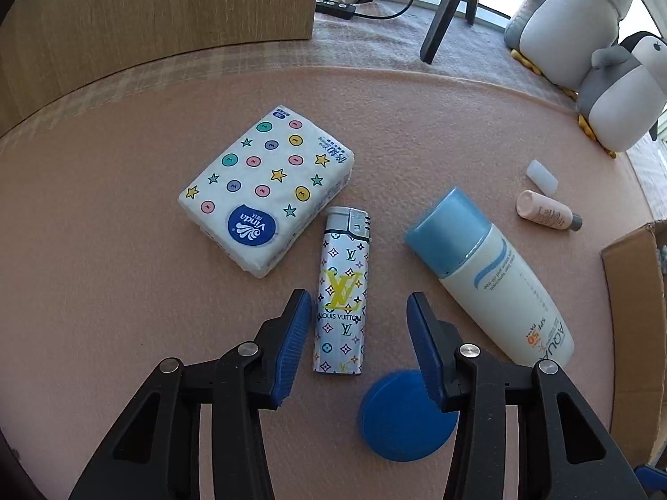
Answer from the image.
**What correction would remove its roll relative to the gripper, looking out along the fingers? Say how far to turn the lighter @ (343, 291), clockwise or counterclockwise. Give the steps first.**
Ends: upper (349, 207); lower (337, 374)
Axis, lower to upper (right, down, forward): [0.09, -0.95, 0.30]
Fingers: [0.08, -0.35, 0.93]
Result: turn it 4 deg counterclockwise

